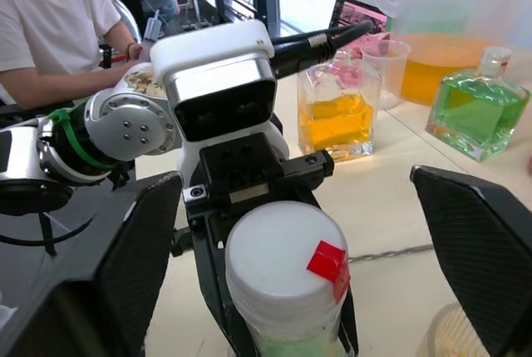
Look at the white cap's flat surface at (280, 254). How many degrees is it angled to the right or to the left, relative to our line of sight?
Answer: 3° left
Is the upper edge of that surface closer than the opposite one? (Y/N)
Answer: N
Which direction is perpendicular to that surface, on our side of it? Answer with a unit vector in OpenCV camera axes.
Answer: (-0.08, -0.69, -0.72)
